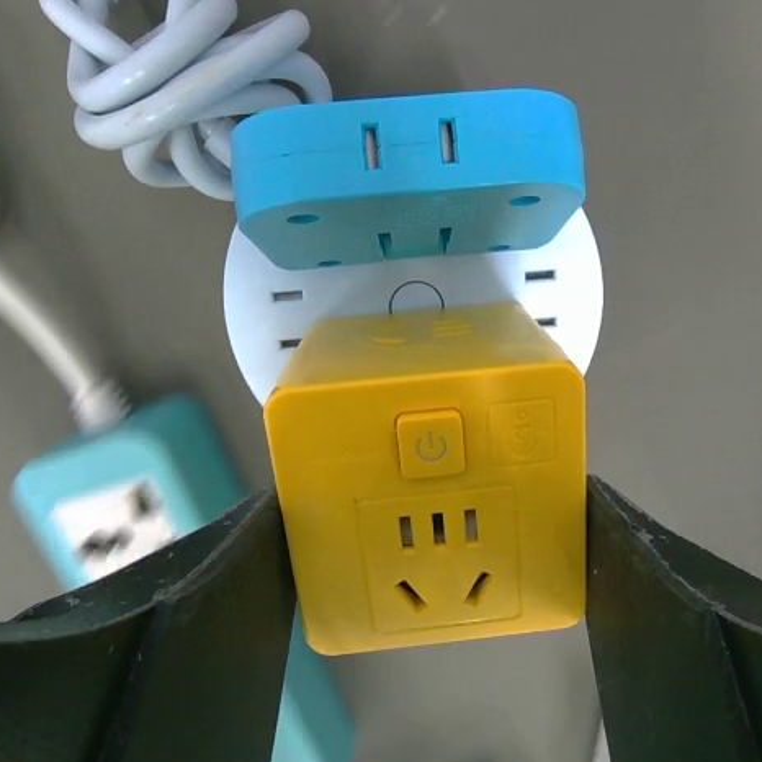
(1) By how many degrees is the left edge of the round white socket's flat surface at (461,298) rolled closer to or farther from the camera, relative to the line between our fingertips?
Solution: Closer by 1 degree.
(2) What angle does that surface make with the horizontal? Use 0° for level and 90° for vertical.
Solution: 4 degrees.
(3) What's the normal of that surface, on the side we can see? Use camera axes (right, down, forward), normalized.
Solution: (-0.09, 0.22, -0.97)
